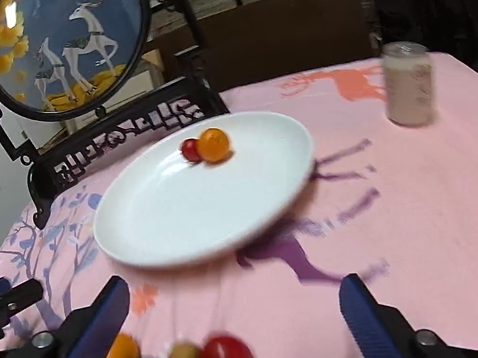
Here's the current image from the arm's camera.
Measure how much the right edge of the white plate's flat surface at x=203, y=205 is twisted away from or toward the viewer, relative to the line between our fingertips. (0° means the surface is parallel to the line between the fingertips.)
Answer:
Toward the viewer by 19°
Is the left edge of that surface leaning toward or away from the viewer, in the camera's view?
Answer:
Away from the viewer
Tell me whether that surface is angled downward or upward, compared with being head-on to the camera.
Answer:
Upward
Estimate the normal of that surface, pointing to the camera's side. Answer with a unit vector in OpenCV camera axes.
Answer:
[-0.32, -0.77, -0.55]
